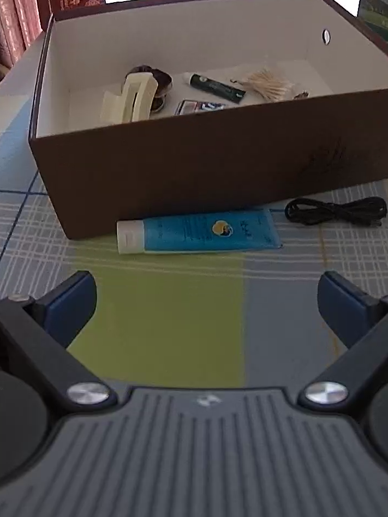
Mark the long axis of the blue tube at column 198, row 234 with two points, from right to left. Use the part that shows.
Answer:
column 281, row 228 and column 116, row 238
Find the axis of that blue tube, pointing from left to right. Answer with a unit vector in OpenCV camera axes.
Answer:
(0.96, -0.07, 0.26)
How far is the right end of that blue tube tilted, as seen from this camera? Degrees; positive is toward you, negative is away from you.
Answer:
-17
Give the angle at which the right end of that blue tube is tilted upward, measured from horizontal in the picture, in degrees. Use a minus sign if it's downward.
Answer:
3
